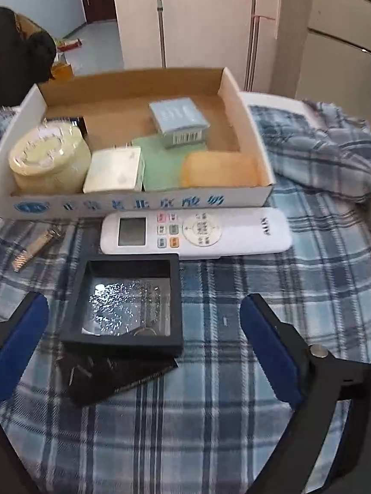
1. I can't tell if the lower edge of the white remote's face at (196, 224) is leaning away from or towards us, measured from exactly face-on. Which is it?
towards
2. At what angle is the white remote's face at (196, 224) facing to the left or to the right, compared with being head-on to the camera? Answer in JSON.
{"direction": "right", "degrees": 6}
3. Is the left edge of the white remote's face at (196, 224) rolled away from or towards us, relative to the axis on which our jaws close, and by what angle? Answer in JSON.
{"direction": "away", "degrees": 5}
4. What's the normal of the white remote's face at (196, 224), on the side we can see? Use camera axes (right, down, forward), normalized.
(0.05, -0.46, -0.89)
